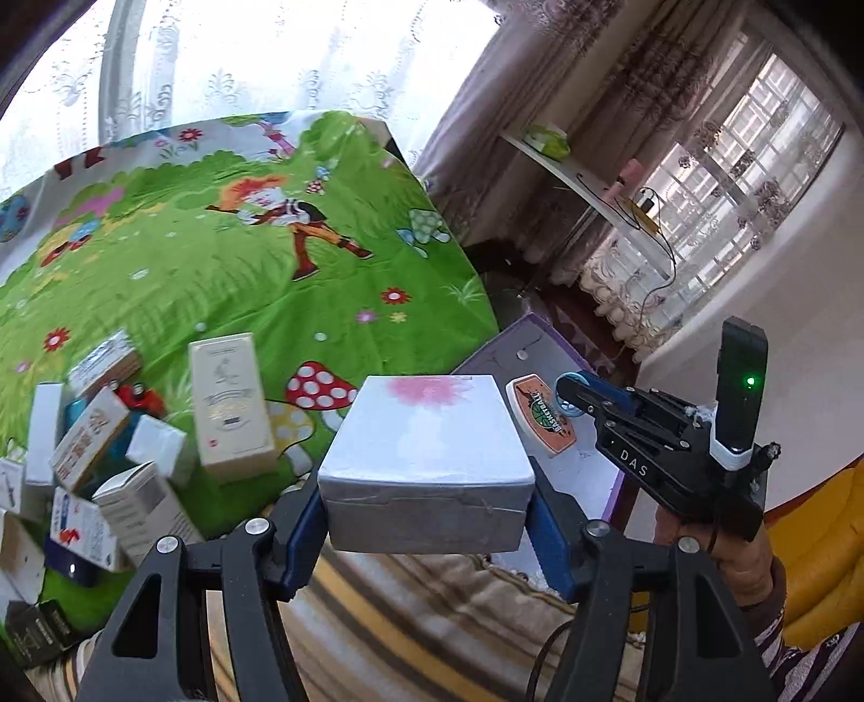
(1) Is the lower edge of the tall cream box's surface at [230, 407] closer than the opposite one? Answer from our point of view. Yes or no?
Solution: Yes.
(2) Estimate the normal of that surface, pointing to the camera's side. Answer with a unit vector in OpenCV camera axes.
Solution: (0.38, -0.56, -0.74)
